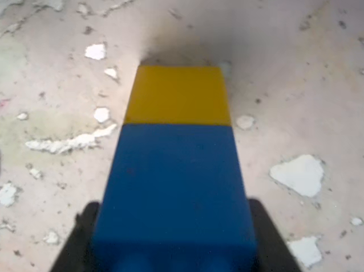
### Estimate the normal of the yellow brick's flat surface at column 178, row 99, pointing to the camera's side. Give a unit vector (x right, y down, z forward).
(0.00, -0.85, -0.53)

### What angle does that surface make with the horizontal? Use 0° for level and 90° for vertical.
89 degrees.

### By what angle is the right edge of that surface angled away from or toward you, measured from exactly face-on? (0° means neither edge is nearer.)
0 degrees.

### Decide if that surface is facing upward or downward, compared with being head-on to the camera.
Up.

